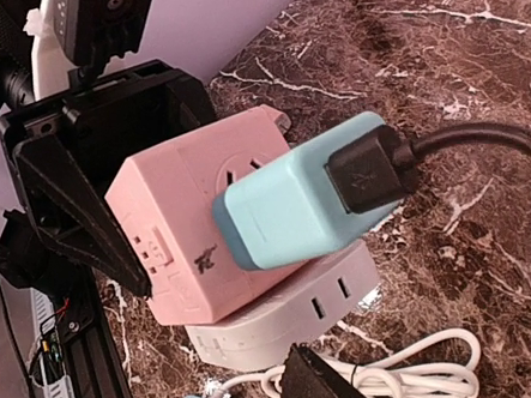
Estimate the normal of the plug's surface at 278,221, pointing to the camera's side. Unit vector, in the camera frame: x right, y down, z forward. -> (-0.67, 0.40, -0.63)
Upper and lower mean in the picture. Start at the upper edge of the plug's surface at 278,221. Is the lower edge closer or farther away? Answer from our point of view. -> farther away
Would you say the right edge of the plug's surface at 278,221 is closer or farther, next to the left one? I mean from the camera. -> closer
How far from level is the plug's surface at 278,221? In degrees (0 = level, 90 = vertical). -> 57°
